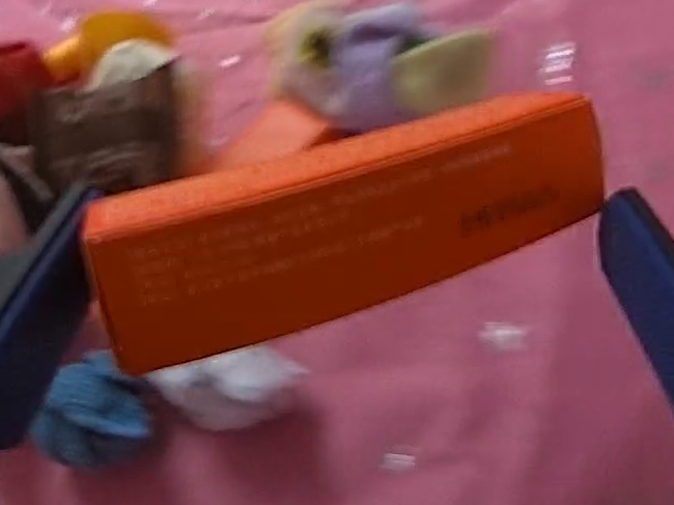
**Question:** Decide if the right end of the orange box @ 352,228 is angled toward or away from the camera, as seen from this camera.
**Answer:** Away.

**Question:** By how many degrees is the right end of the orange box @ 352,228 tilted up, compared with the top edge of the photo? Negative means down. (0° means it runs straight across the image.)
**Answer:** 18

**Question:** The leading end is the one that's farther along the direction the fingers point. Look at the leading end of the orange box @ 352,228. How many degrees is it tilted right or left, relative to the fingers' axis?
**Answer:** 65 degrees right.

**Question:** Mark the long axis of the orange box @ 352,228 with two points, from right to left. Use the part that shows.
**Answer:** 603,133 and 95,300

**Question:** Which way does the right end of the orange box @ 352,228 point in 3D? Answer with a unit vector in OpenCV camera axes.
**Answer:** [0.91, -0.31, 0.26]

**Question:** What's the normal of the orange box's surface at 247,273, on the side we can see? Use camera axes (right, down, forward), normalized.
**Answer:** [0.28, 0.21, -0.94]

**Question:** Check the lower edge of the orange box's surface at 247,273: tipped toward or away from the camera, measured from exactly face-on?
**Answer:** Away.

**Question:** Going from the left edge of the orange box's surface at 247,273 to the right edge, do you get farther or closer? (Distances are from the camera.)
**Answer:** Farther.

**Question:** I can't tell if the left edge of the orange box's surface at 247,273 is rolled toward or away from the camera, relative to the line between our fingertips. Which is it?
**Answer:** Toward.

